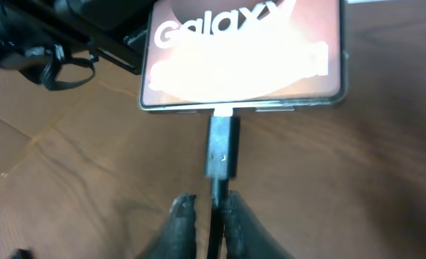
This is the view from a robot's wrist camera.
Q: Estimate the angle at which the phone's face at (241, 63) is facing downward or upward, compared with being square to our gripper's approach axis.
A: 35 degrees upward
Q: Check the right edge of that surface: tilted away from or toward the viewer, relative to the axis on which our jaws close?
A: toward the viewer
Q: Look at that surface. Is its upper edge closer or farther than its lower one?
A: farther
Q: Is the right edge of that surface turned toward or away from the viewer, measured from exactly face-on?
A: toward the viewer
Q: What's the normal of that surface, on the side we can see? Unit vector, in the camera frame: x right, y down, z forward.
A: [-0.36, -0.16, -0.92]
